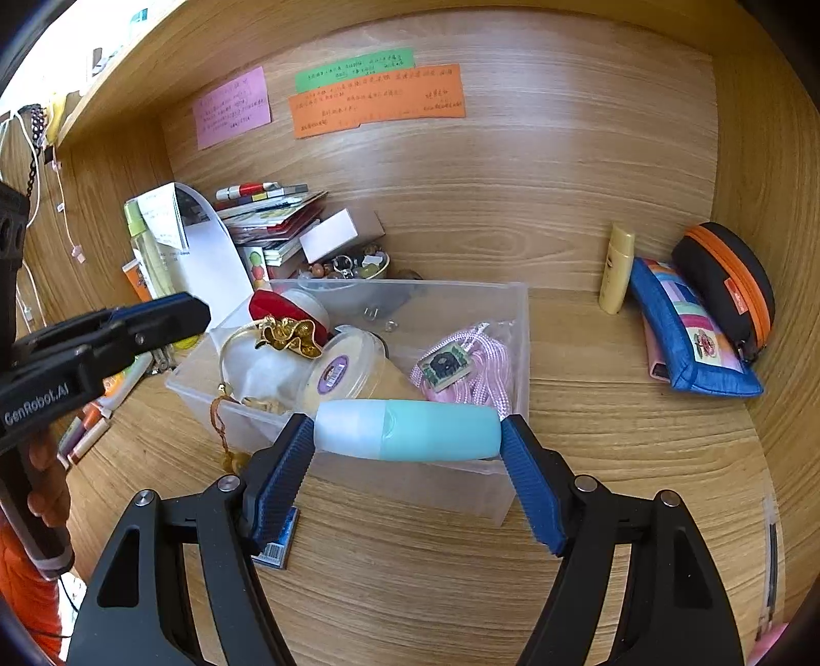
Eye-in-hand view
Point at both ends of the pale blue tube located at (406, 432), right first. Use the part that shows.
(501, 432) and (312, 427)
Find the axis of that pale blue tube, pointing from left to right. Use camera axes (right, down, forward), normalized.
x=1.00, y=0.02, z=-0.02
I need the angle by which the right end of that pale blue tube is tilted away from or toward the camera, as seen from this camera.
1 degree toward the camera
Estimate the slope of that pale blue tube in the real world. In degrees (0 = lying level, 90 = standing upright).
6 degrees
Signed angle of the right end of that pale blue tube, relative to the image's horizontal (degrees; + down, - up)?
2
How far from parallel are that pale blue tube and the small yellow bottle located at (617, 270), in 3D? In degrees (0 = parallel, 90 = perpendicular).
83 degrees
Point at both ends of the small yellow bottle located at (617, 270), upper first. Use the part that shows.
(625, 226) and (607, 313)
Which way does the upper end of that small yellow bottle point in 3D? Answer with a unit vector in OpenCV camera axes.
x=-0.12, y=-0.79, z=-0.60
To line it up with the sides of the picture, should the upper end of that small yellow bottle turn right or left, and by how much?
Turn it 11 degrees left
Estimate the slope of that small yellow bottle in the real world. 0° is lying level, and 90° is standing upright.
89 degrees
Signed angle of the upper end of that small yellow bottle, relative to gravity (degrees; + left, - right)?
1
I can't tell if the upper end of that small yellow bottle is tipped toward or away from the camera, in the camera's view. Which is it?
Toward the camera
